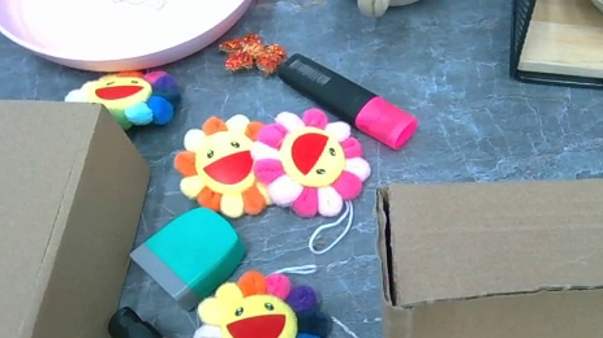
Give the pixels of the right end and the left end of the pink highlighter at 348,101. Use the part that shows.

411,138 and 281,62

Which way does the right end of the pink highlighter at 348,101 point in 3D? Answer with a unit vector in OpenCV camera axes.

(0.71, 0.45, -0.54)

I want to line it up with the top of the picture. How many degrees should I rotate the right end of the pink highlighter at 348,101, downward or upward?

Turn it 30° up.

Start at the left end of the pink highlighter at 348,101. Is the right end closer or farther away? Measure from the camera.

Closer.

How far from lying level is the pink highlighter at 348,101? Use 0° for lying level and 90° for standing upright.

2°.

